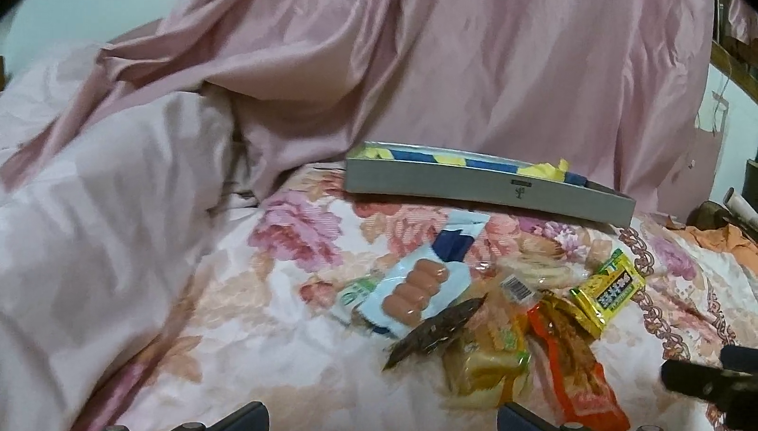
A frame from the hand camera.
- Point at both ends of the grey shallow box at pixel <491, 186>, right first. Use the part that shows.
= <634, 214> and <344, 175>
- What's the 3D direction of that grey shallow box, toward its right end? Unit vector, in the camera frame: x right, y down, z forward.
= [1.00, 0.05, -0.01]
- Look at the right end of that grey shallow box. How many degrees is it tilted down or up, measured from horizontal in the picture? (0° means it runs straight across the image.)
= down by 8°
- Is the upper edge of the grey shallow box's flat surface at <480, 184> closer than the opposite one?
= yes
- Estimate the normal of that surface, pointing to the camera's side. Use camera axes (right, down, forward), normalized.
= [-0.04, 0.44, -0.90]
